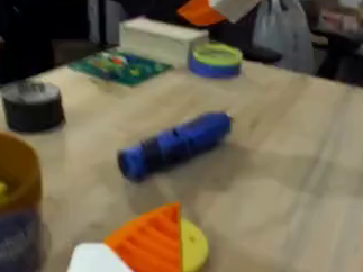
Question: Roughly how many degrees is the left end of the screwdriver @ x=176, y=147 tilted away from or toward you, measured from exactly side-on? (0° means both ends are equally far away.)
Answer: 38° toward me

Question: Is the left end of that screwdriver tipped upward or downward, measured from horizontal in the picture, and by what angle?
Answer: 24° downward

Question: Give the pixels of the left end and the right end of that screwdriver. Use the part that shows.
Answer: x=120, y=171 and x=232, y=121

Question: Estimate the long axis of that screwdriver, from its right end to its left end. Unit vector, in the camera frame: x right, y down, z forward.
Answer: [-0.72, 0.31, -0.62]

